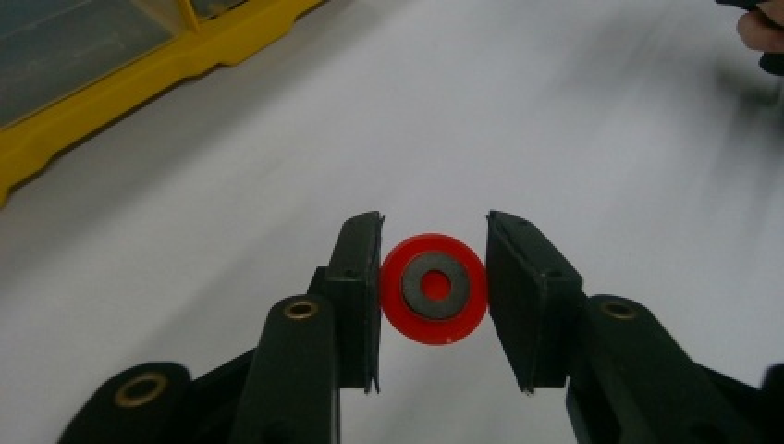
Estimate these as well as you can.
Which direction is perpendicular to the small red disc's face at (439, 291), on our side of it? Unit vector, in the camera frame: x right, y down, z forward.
x=-0.02, y=-0.09, z=-1.00
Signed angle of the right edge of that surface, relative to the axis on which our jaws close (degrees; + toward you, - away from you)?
1
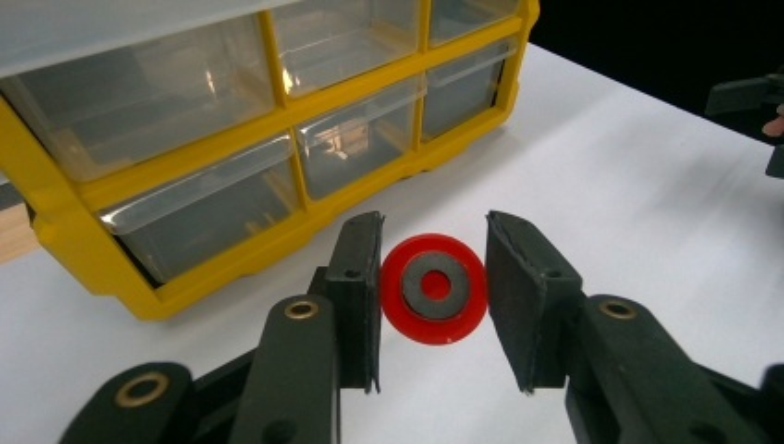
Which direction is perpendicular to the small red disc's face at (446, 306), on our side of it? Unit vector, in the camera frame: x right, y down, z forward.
x=-0.01, y=-0.24, z=-0.97
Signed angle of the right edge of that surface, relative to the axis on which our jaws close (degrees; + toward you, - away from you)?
0
